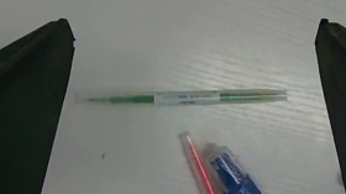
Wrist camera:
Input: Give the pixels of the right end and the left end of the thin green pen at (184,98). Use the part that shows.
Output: (287,95) and (78,100)
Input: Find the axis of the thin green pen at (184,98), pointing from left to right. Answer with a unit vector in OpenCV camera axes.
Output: [0.99, -0.02, 0.11]
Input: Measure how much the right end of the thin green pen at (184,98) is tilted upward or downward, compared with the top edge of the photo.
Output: 1 degree up
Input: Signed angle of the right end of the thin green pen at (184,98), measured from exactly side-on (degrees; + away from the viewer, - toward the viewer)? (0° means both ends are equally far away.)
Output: 8
